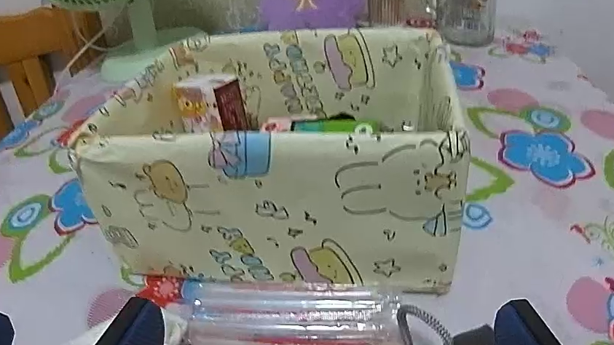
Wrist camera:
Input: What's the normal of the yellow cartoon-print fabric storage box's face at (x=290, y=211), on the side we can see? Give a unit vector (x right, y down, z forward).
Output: [-0.15, 0.58, -0.80]
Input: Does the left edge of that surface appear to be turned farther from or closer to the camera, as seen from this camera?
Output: farther from the camera
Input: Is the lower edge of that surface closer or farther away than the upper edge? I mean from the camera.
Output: farther away
